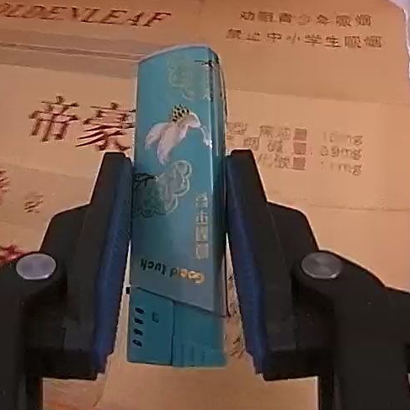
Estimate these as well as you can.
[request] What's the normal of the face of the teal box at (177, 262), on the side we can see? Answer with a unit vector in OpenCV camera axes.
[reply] [-0.13, -0.21, -0.97]
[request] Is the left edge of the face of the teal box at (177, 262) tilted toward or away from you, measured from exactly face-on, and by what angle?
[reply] away by 10 degrees
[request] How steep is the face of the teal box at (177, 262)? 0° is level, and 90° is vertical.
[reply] 13 degrees
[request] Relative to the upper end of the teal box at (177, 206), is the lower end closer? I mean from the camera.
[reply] yes
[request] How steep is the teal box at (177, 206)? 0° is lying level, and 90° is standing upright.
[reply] 11 degrees
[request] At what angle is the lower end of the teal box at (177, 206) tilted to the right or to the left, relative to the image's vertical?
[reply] left by 2 degrees
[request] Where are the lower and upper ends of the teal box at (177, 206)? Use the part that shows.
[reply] (171, 366) and (183, 45)
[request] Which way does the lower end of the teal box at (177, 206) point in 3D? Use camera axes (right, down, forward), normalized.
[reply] [-0.01, 0.97, -0.24]
